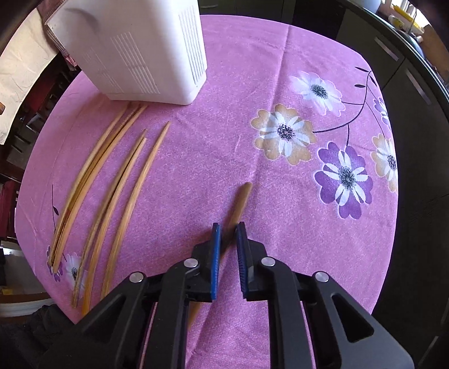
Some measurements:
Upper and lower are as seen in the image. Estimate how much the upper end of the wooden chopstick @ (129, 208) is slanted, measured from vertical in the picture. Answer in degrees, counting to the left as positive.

-20

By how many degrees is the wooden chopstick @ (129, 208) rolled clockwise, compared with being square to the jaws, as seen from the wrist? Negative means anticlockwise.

23

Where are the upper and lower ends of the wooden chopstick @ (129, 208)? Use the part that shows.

(170, 122) and (104, 299)

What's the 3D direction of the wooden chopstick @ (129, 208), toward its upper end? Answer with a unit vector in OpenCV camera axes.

x=0.36, y=-0.91, z=0.21

